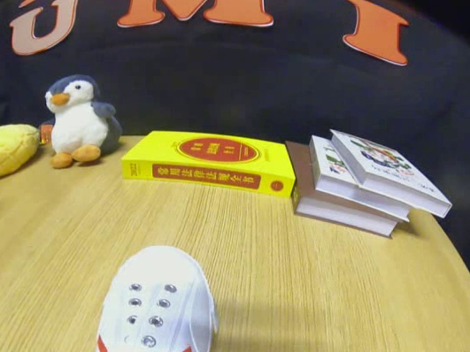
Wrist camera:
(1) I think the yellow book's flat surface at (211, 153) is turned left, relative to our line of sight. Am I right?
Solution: No
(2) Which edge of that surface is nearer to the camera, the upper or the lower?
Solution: Lower
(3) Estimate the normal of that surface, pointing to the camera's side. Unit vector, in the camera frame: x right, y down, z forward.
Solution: [0.12, -0.88, -0.45]
